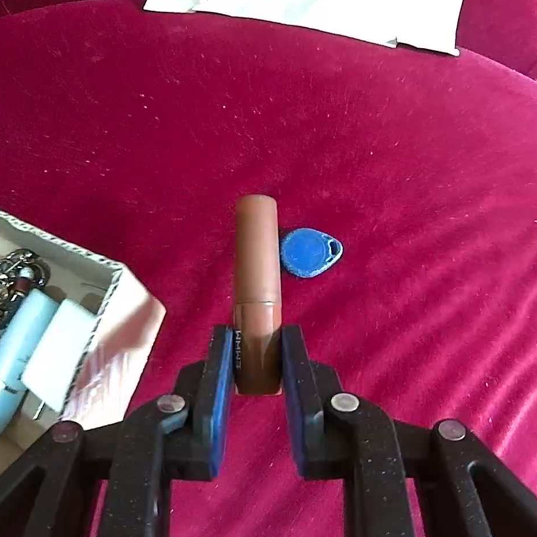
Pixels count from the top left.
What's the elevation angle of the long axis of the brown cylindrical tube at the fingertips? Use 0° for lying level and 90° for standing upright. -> 0 degrees
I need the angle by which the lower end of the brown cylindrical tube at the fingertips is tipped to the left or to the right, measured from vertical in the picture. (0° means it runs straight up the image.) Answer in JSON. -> {"direction": "right", "degrees": 1}
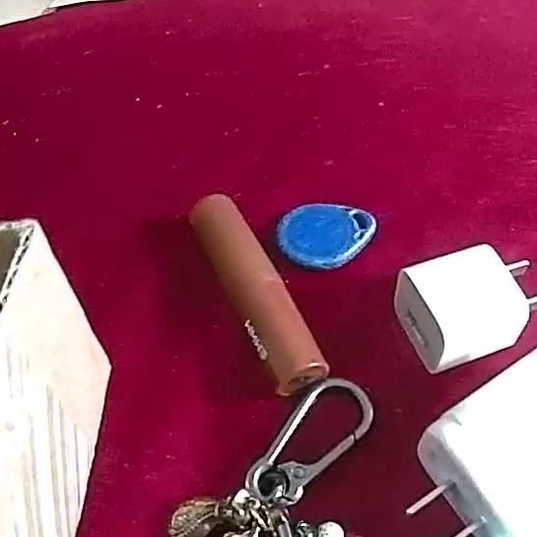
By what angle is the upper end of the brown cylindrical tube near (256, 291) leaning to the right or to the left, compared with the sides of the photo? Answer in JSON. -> {"direction": "left", "degrees": 29}
